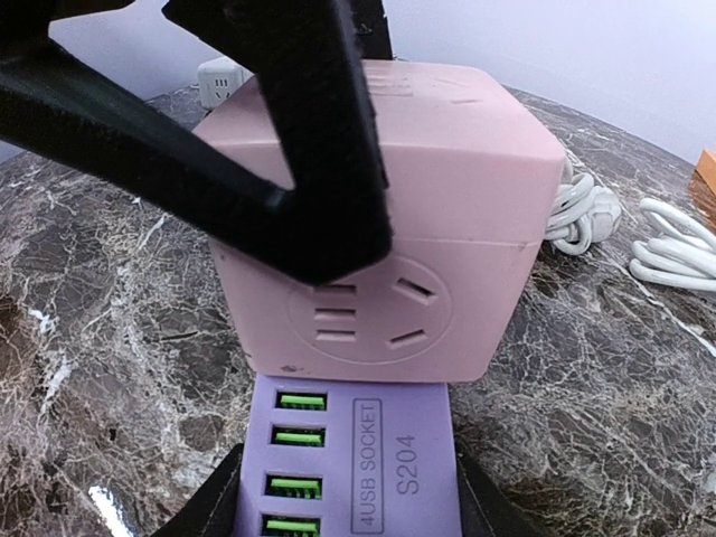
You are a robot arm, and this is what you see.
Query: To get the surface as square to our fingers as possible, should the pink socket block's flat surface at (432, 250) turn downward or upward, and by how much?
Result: Turn it up by 18 deg.
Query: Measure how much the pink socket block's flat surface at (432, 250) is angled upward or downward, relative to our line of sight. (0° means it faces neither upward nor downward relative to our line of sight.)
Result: Down by 40 deg.
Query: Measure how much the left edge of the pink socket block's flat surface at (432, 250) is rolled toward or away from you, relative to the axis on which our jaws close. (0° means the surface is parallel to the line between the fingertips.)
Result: Away by 5 deg.
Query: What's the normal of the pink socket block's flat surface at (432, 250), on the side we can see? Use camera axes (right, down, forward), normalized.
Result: (-0.06, 0.68, -0.73)
